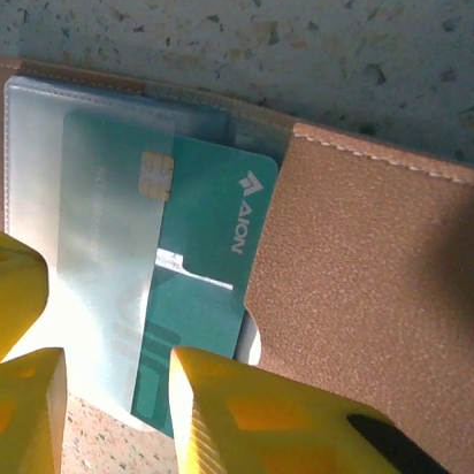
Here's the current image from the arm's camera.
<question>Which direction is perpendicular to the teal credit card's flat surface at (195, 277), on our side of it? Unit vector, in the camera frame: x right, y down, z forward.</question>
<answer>x=-0.35, y=0.35, z=-0.87</answer>
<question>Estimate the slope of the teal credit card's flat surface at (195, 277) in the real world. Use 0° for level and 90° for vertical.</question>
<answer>3°</answer>
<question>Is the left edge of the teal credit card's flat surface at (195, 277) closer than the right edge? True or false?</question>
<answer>false</answer>
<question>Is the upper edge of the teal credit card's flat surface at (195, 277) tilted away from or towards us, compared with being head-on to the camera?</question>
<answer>towards</answer>
